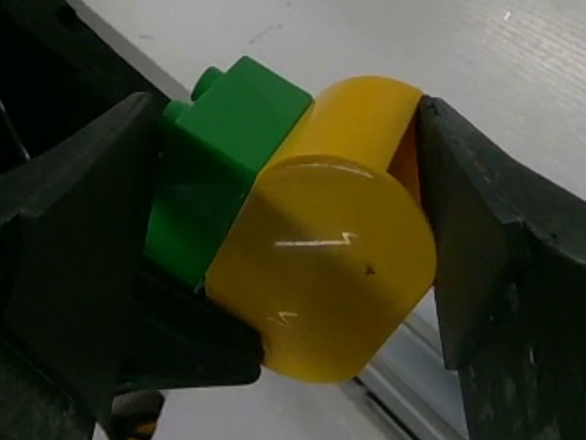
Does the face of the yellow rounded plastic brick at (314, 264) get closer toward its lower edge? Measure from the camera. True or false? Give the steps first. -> Normal (right, down, forward): x=-0.33, y=0.58, z=-0.75
Result: false
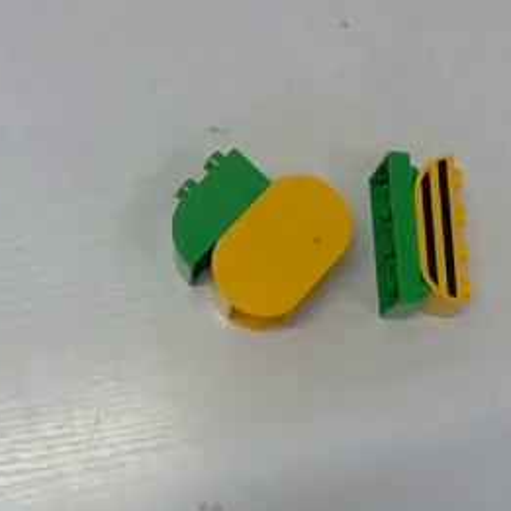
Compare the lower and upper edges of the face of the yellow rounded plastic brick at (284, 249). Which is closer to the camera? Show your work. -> Normal (right, down, forward): x=0.10, y=-0.25, z=-0.96
Result: lower
